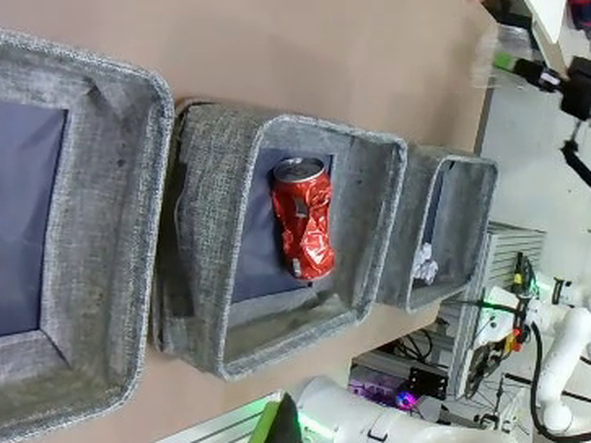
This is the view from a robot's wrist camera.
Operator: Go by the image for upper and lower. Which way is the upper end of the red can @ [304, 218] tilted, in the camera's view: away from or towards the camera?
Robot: Towards.
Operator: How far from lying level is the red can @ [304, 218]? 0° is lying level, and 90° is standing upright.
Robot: 0 degrees.
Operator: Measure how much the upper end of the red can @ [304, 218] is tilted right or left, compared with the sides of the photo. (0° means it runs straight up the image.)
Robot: 7 degrees left.
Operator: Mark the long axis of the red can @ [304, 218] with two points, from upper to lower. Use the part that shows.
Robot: [296, 157] and [312, 279]
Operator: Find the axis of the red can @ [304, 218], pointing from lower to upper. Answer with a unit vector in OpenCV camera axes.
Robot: x=-0.12, y=-0.87, z=-0.48
